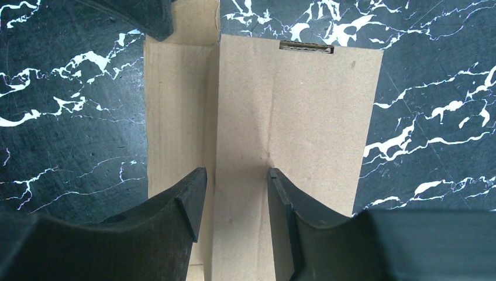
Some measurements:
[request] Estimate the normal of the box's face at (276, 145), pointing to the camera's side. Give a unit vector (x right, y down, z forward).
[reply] (0.11, 0.25, -0.96)
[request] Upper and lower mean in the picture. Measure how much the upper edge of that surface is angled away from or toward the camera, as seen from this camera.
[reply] toward the camera by 16 deg
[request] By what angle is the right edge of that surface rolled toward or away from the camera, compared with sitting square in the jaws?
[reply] away from the camera by 5 deg
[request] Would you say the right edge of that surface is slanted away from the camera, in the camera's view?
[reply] yep
